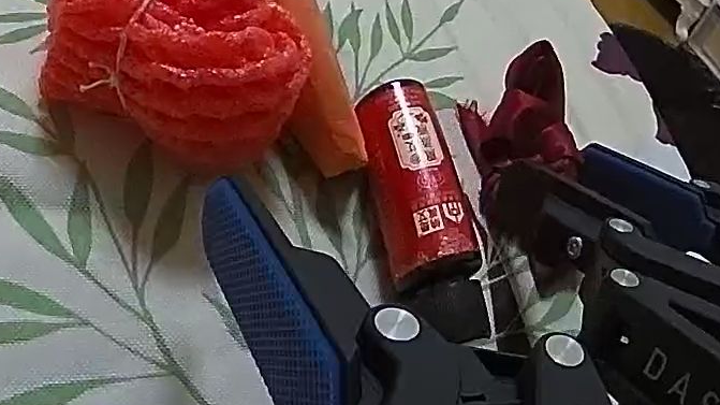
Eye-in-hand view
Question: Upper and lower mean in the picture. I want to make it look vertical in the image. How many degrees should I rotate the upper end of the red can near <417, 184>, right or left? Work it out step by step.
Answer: Ends: upper <386, 83>; lower <441, 286>
Result: turn it right by 15°

